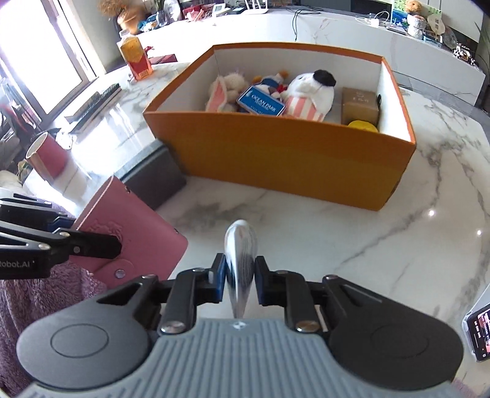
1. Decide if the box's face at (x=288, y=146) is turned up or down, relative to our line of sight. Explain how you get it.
Normal (right, down, forward): (-0.31, 0.82, -0.49)
Result: Down
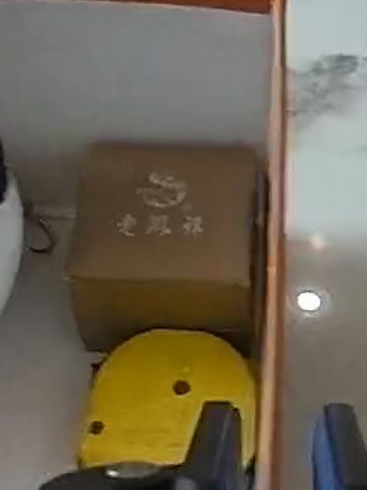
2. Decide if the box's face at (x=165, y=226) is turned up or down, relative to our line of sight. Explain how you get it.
Normal (right, down, forward): (-0.03, -0.58, -0.81)
Result: Up
